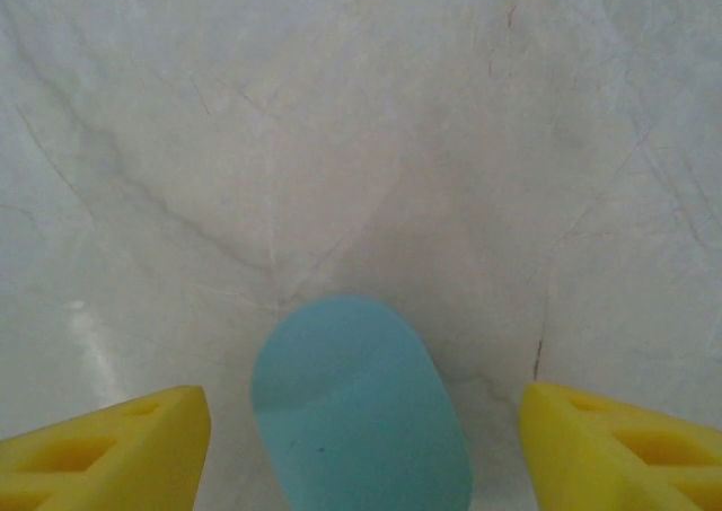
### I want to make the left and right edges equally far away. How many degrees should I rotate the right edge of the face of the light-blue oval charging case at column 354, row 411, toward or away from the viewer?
Turn it away from the viewer by 6°

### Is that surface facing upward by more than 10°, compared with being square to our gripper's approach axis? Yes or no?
Yes

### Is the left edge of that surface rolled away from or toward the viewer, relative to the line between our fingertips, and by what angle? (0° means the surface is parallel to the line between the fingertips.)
Away from the viewer by 5°

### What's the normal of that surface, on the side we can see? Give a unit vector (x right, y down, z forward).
x=-0.09, y=-0.02, z=-1.00

